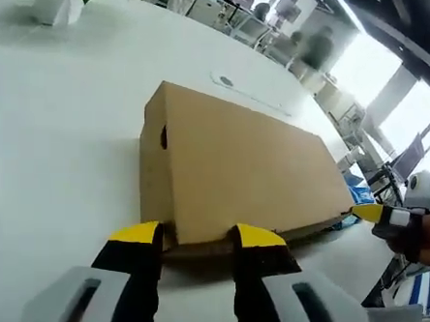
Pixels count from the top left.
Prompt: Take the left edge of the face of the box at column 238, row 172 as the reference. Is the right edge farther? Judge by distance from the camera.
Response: yep

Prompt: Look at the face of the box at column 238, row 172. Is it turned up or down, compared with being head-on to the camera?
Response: up

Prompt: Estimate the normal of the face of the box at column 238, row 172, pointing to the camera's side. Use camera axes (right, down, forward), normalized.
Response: (0.51, -0.50, -0.70)

